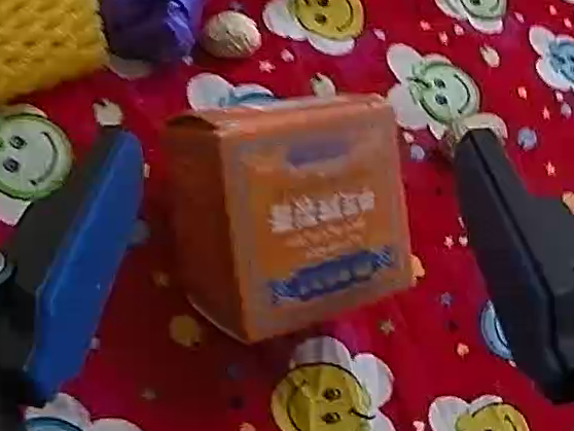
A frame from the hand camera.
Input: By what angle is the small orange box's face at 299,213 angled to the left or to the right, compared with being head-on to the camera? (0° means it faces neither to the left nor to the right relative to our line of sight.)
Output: Right by 29°.
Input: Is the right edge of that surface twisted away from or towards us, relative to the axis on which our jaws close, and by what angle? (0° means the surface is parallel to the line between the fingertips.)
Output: Away by 28°.
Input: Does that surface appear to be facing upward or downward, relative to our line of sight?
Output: Down.
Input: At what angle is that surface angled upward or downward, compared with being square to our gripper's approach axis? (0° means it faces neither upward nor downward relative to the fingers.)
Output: Up by 27°.
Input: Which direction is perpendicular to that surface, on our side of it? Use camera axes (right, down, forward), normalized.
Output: [0.45, 0.16, -0.88]
